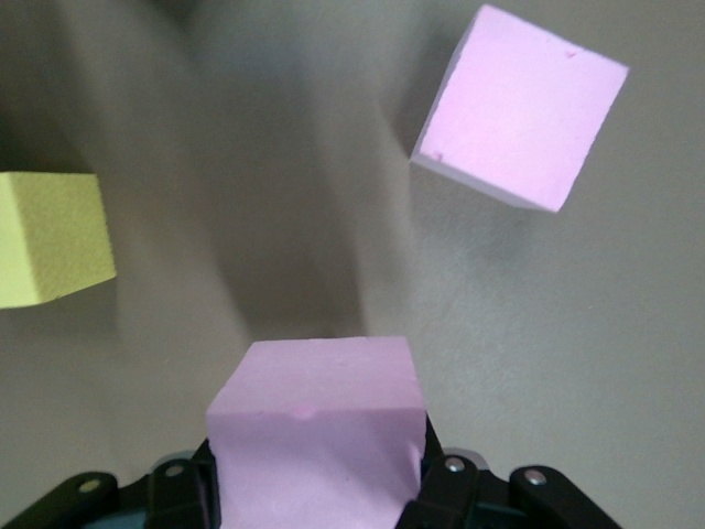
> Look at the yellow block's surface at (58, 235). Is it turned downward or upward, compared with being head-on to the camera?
up
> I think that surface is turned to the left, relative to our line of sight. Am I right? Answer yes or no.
no
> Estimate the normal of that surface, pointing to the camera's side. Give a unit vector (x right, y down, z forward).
x=0.99, y=-0.09, z=-0.11
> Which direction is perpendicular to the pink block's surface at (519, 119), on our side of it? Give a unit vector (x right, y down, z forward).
x=-0.08, y=0.19, z=-0.98
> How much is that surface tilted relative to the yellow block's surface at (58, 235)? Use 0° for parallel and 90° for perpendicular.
90 degrees
